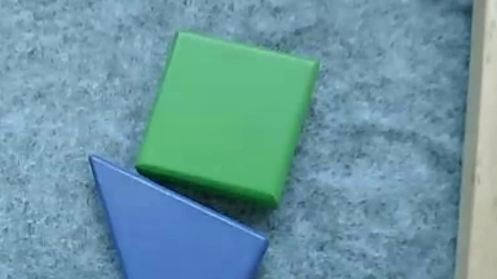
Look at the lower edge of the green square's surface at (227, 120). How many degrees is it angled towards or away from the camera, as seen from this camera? 23° towards the camera
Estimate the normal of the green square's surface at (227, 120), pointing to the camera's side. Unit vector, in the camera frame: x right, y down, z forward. [0.01, -0.37, -0.93]
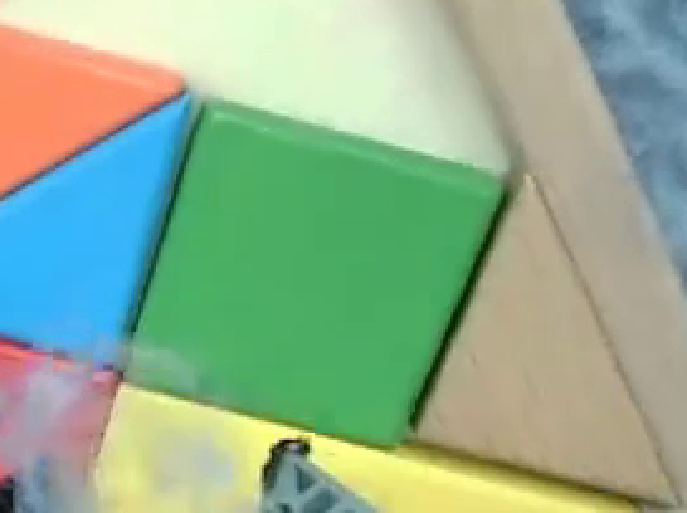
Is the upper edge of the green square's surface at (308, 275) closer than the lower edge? Yes
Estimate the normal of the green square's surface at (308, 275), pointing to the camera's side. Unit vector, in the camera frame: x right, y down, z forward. [0.14, 0.29, -0.95]
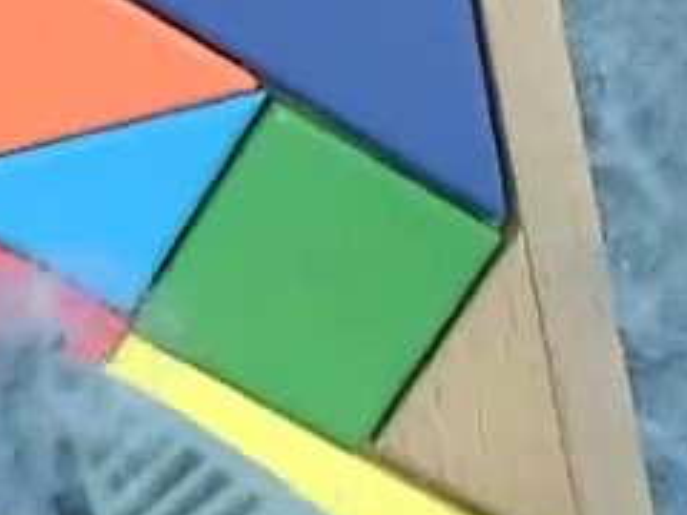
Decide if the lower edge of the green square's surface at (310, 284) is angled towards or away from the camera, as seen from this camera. Away from the camera
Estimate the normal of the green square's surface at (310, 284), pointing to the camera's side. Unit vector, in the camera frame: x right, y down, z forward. [0.19, 0.24, -0.95]
